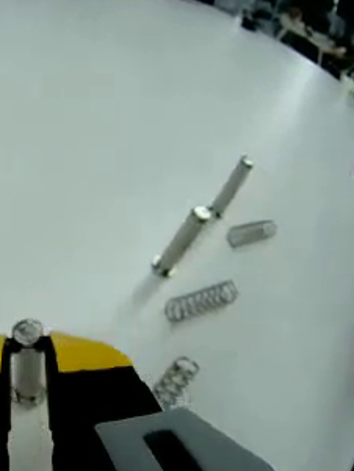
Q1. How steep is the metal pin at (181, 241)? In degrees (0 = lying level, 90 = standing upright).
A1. 90°

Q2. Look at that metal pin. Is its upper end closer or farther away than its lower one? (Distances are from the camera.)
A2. Closer

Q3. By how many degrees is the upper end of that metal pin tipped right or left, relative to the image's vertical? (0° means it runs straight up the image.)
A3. Right by 36°

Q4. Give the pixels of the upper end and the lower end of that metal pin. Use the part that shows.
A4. (205, 207) and (157, 274)

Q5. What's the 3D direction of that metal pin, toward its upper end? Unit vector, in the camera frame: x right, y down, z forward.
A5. [0.43, -0.60, -0.67]

